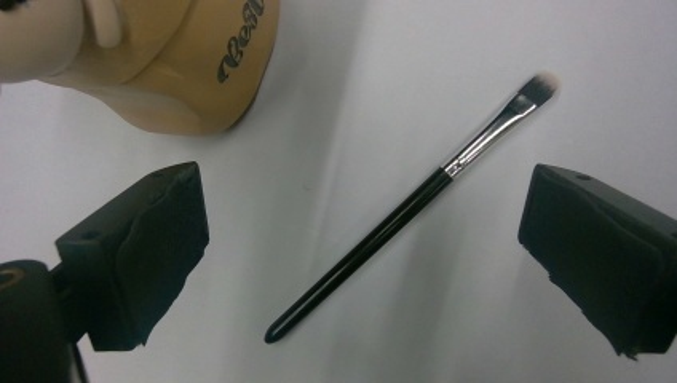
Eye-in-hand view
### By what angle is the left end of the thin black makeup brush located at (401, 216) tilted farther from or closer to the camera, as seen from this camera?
4 deg farther

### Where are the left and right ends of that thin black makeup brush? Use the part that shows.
(265, 341) and (549, 79)

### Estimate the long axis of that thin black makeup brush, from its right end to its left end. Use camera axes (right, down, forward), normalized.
x=-0.71, y=0.69, z=0.14

